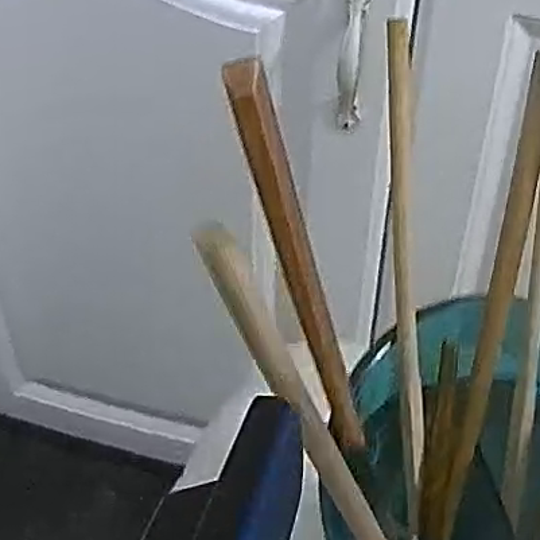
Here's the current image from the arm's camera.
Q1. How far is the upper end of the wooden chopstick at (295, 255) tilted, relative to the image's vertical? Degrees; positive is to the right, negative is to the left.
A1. -17

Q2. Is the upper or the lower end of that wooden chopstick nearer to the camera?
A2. The upper end.

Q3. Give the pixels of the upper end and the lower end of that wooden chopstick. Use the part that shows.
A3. (238, 59) and (357, 450)

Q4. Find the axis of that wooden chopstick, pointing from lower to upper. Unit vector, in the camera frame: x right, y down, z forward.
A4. (-0.29, -0.89, -0.36)

